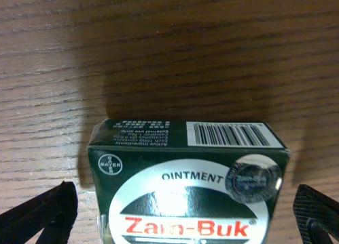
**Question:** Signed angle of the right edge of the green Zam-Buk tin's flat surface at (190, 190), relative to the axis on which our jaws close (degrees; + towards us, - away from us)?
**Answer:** -1

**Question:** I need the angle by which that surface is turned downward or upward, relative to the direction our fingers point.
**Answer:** up by 7 degrees

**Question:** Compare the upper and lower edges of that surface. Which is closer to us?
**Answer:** upper

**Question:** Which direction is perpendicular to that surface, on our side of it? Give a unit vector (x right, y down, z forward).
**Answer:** [-0.06, 0.31, -0.95]

